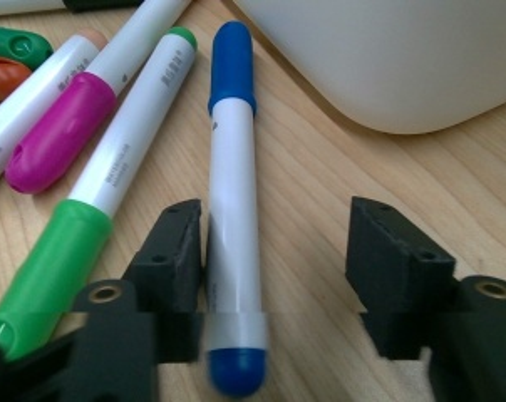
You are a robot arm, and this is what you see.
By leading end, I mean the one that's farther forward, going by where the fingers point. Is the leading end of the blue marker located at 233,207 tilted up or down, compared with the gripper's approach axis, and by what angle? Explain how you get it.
Ends: upper 233,22; lower 234,396
Axis, lower to upper (right, down, forward): (-0.03, -0.85, 0.52)
Fingers: (-0.03, -0.31, 0.95)
Result: 41 degrees up
